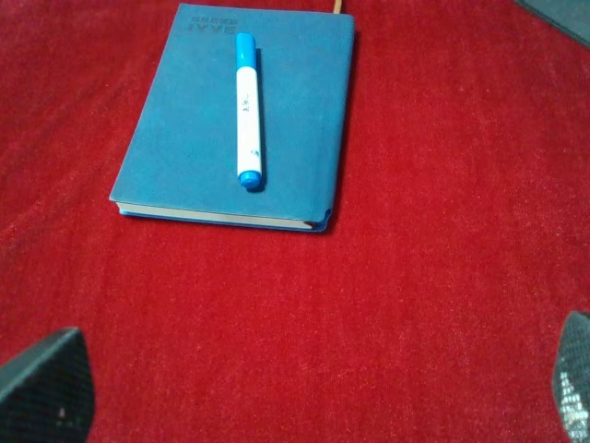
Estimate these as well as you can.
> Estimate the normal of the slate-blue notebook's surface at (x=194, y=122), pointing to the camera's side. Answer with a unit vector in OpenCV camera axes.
[-0.03, -0.53, -0.85]
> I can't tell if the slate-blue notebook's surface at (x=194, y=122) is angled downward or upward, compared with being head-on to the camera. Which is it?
upward
